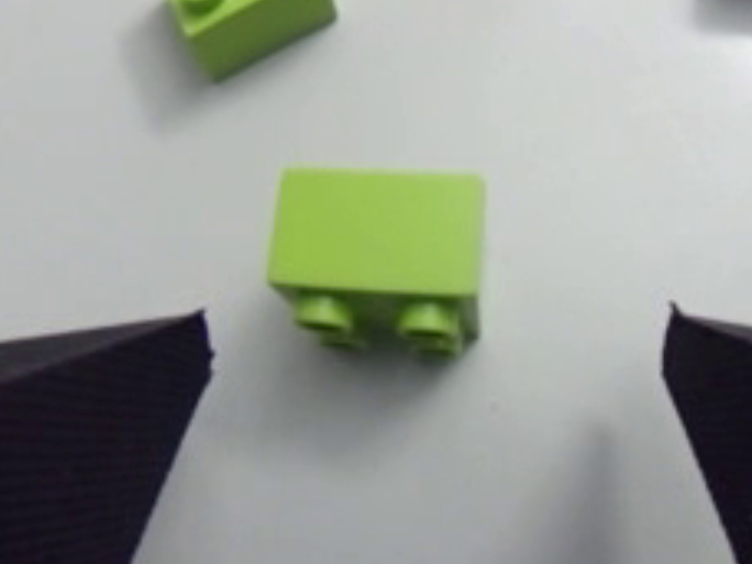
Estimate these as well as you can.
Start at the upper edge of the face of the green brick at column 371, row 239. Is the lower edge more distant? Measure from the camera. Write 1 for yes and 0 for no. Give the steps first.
Normal (right, down, forward): (-0.17, -0.27, -0.95)
Result: 0
